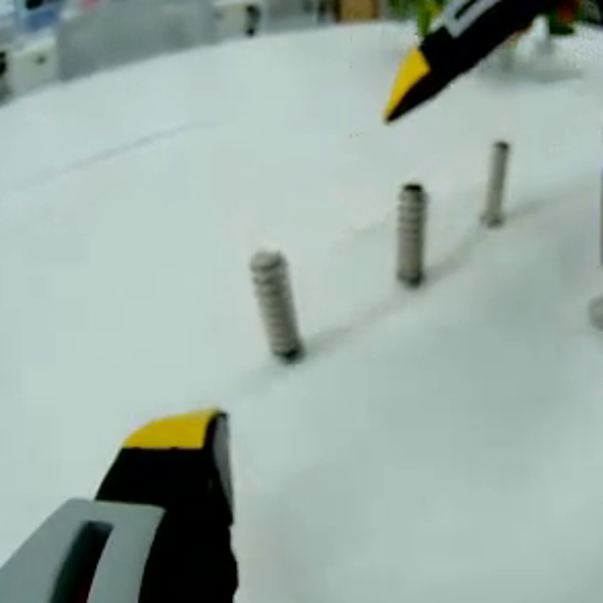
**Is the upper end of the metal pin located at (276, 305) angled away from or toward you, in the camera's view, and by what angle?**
43° toward.

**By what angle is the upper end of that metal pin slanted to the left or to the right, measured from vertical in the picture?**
13° left.

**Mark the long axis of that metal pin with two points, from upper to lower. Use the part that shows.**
(265, 251) and (290, 359)

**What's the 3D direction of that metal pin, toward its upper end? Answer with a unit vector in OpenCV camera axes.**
[-0.12, -0.73, -0.68]

